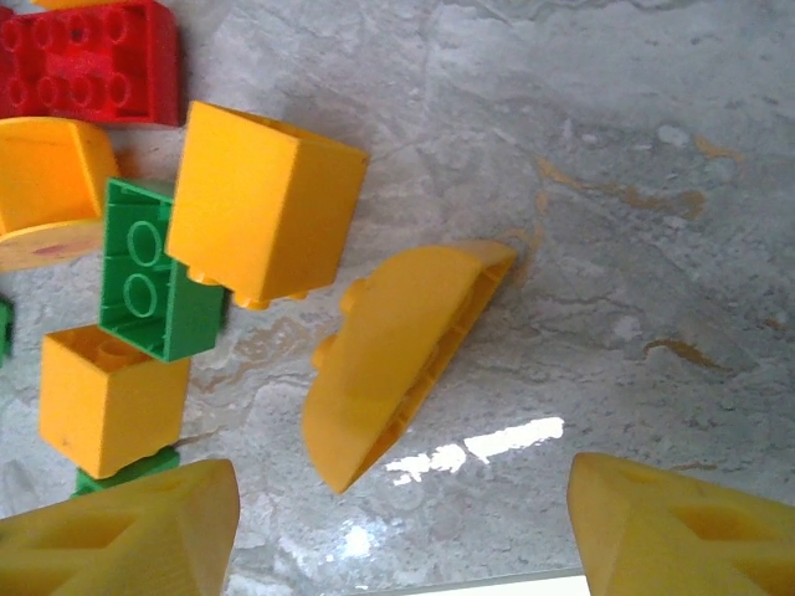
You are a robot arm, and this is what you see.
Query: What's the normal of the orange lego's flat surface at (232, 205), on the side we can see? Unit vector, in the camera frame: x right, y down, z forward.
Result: [-0.41, 0.16, -0.90]
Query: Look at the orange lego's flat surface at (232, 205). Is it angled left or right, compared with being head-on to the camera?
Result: Left.
